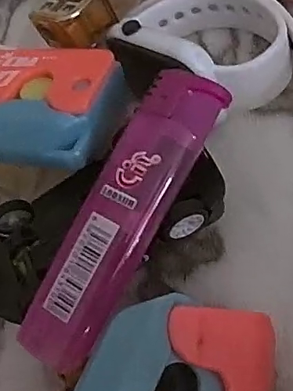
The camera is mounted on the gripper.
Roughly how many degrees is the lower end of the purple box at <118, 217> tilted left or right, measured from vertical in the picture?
Left by 28 degrees
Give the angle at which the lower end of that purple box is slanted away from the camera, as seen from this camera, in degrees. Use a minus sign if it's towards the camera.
-5
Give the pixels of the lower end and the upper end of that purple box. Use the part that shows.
<43, 366> and <197, 72>
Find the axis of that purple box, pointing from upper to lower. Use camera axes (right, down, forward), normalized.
x=-0.46, y=0.88, z=-0.14
